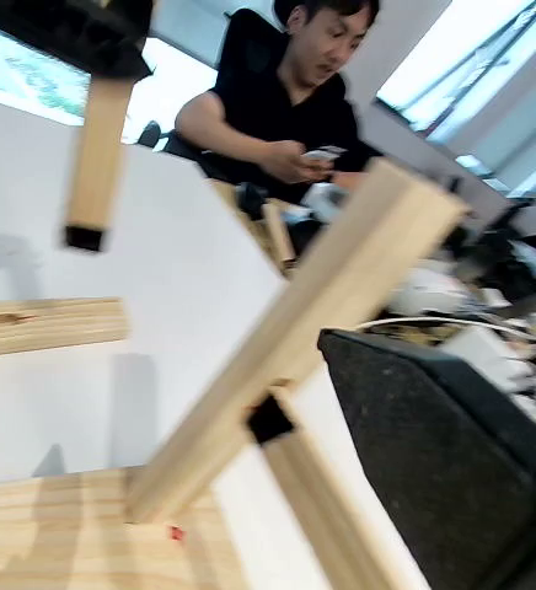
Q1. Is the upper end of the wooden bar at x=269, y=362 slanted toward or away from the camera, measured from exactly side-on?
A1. toward the camera

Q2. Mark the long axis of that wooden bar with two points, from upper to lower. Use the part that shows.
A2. x=425, y=179 and x=133, y=522

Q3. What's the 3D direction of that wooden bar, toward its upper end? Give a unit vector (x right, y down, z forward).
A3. x=0.57, y=-0.79, z=-0.23

